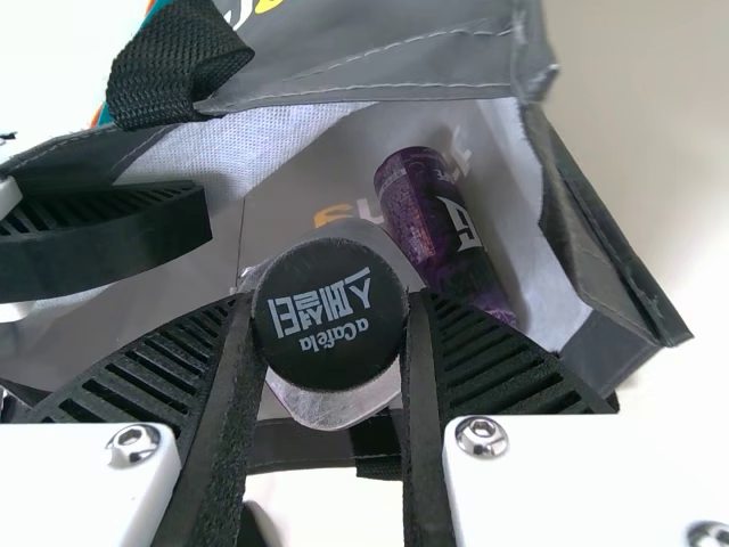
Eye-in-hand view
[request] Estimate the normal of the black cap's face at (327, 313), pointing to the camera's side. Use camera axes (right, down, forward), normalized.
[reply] (0.02, 0.00, -1.00)
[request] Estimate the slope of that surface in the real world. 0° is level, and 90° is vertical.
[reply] 38 degrees
